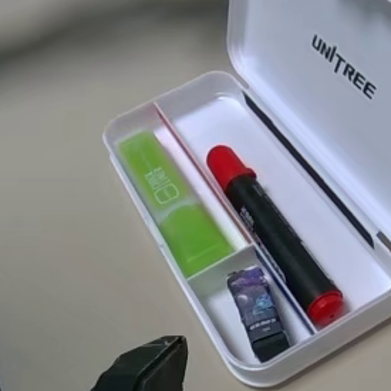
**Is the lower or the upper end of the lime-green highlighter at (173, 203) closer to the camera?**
the lower end

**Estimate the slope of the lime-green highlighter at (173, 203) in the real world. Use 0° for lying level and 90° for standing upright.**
1 degree

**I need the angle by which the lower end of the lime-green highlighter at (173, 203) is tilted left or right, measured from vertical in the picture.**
30 degrees right

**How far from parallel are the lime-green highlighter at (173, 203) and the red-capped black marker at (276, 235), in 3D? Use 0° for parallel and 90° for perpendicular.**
1 degree

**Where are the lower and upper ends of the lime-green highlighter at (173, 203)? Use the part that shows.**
(209, 266) and (133, 135)

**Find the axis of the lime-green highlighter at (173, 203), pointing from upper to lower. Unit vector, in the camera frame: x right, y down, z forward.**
(0.36, 0.58, -0.73)

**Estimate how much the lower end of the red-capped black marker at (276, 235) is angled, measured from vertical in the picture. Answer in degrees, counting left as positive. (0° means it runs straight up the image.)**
-34

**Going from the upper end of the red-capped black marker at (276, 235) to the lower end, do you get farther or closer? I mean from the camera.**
closer

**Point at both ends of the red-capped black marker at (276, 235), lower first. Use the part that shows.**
(333, 320) and (215, 147)

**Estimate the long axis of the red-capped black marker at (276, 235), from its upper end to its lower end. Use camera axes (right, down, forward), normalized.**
(0.34, 0.58, -0.74)

